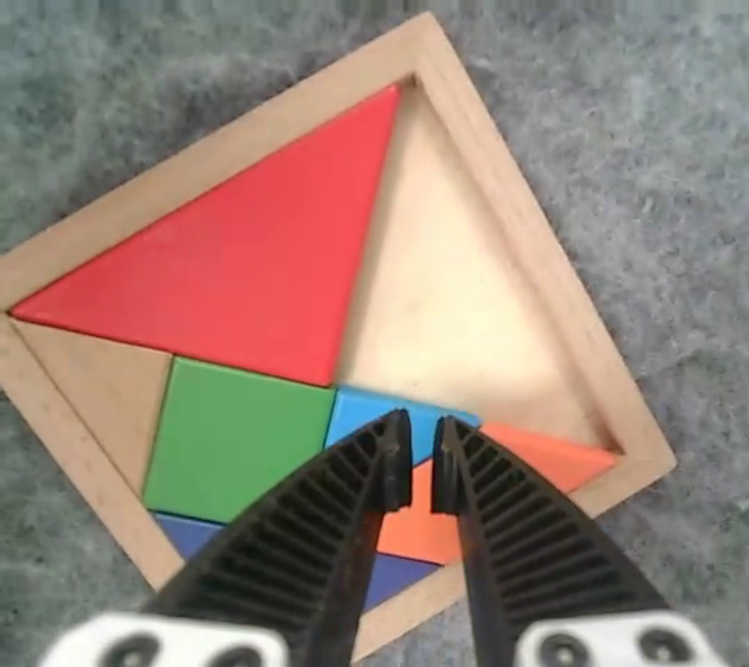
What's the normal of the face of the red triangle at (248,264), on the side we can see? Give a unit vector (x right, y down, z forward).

(-0.02, 0.11, -0.99)

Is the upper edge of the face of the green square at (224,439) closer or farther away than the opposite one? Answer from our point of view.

closer

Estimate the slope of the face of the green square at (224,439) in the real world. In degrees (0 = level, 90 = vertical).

0 degrees

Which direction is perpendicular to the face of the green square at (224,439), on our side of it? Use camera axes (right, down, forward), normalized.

(-0.02, 0.11, -0.99)

